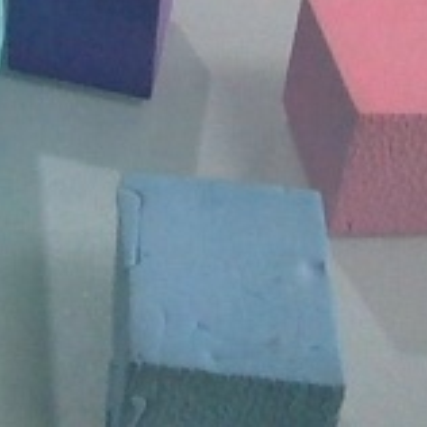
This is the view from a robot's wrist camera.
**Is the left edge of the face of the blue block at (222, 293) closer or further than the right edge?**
closer

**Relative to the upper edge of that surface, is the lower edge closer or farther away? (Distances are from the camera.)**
closer

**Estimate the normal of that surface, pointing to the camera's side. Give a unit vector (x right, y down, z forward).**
[0.13, -0.62, -0.78]

